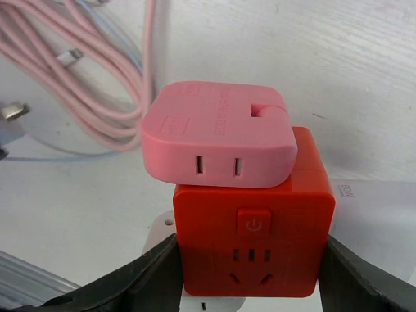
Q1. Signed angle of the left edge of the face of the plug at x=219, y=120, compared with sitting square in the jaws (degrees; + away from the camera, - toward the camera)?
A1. -5

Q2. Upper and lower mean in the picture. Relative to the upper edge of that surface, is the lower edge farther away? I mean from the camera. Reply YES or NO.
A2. NO

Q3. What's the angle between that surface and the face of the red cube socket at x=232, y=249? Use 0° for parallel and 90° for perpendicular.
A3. 84°

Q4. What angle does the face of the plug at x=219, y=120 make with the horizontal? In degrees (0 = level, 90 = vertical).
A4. 73°

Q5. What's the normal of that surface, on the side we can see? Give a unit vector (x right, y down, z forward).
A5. (0.00, -0.84, -0.54)

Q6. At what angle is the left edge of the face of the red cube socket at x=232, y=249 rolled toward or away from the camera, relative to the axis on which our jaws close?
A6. Toward the camera by 1°

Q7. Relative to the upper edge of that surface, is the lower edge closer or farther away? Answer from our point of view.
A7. Farther away

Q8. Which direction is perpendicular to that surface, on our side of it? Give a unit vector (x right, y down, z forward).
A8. (-0.10, 0.44, -0.89)

